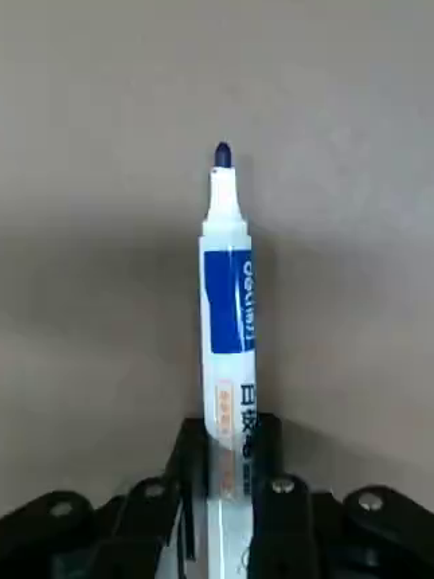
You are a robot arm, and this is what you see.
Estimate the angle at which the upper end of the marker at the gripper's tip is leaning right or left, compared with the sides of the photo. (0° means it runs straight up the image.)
left by 1 deg
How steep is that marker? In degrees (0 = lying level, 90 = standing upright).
4 deg
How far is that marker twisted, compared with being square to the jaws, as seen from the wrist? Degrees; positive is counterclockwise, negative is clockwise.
1
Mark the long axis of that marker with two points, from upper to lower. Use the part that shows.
x=225, y=143 and x=232, y=577
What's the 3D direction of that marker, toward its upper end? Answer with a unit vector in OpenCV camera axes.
(-0.02, -1.00, -0.03)
